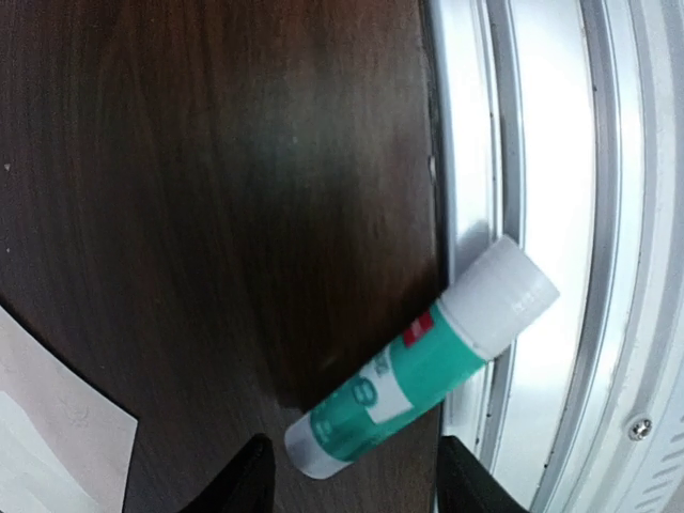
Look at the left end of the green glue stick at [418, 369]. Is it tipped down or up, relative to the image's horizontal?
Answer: Down.
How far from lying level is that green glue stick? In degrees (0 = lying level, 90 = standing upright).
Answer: 3 degrees.
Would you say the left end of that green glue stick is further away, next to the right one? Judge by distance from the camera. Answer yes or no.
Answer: Yes.
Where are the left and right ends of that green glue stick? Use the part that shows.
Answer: [293, 463] and [534, 263]
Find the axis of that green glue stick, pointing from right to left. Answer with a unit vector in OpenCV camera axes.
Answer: [-0.68, 0.70, 0.24]
